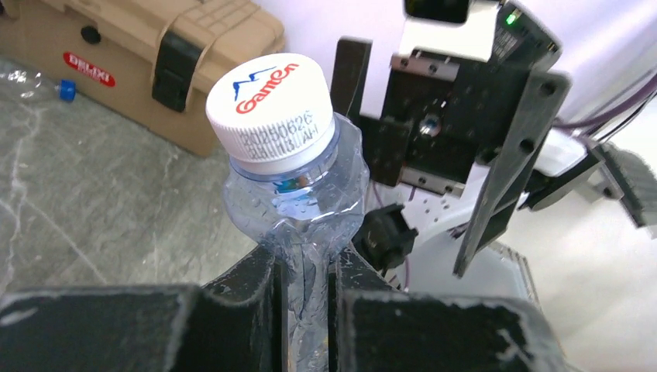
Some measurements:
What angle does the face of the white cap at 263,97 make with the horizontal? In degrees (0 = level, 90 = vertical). 38 degrees
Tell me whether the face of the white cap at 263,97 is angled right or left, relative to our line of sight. left
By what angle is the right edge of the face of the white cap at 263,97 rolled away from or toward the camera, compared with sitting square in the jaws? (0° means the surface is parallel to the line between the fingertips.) 8 degrees toward
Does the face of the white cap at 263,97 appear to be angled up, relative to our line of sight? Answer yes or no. yes
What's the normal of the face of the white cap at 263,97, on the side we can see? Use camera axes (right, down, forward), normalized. [-0.13, -0.56, -0.82]
